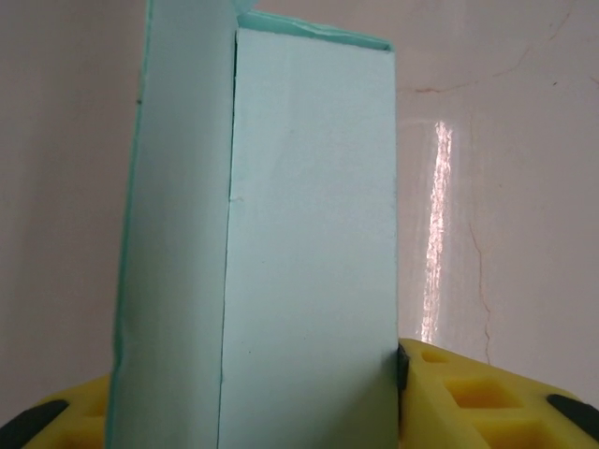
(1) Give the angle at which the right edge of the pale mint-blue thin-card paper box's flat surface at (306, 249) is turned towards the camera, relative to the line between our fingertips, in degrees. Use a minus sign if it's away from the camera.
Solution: -13
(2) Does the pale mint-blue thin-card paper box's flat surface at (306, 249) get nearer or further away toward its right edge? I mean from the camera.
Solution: further away
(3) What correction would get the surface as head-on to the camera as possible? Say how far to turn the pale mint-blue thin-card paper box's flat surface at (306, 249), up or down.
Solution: turn it 5° down
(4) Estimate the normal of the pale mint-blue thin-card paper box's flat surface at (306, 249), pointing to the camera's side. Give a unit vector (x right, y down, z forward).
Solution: x=0.20, y=-0.15, z=-0.97
